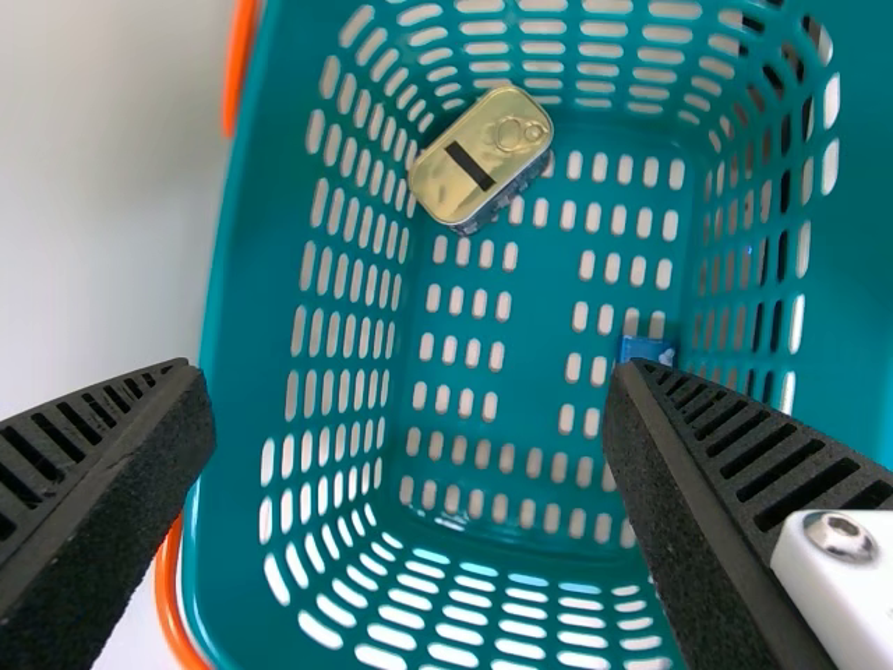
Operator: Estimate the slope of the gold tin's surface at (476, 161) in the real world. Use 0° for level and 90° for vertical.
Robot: 0°
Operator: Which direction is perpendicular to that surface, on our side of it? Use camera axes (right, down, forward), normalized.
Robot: (-0.19, -0.03, -0.98)
